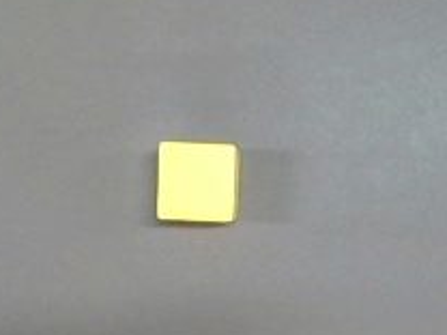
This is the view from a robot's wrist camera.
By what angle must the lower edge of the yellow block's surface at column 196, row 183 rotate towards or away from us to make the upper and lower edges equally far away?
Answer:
Turn it 2 deg towards us.
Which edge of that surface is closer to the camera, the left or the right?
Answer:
Right.
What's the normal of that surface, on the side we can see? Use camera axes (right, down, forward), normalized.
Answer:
(-0.21, 0.02, -0.98)
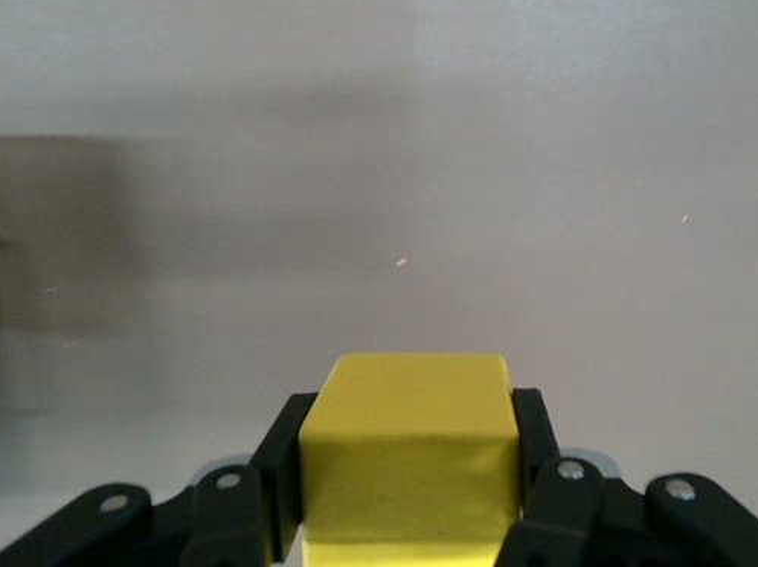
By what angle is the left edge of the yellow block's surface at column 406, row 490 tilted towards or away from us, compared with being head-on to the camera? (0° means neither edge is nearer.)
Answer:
8 deg away.
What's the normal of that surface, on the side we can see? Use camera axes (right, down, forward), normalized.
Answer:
(-0.18, -0.26, -0.95)
